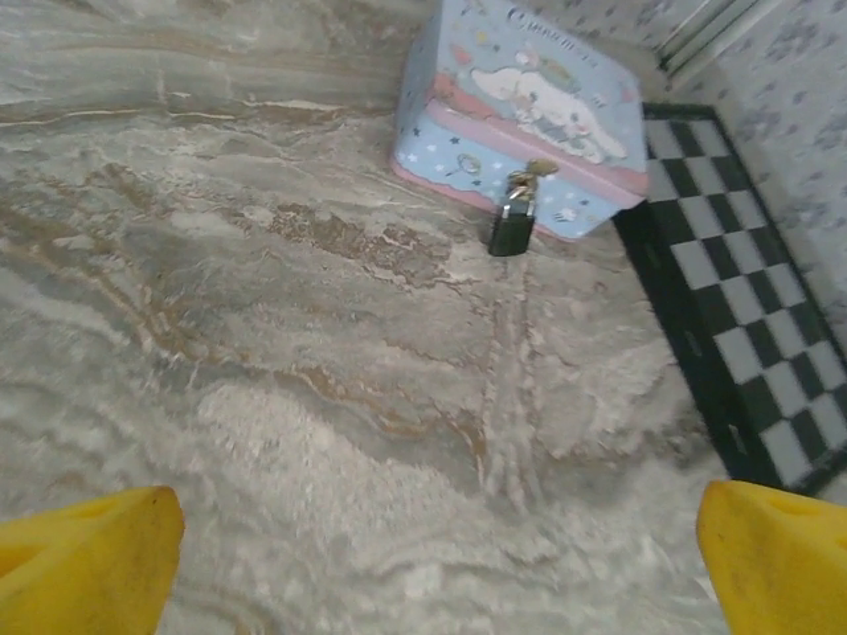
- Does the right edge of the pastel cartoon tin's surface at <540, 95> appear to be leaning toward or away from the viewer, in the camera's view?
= Away
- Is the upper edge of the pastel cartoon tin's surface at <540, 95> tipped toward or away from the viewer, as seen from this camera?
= Away
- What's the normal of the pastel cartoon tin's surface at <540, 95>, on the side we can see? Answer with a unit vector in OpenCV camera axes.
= (0.44, -0.33, -0.84)
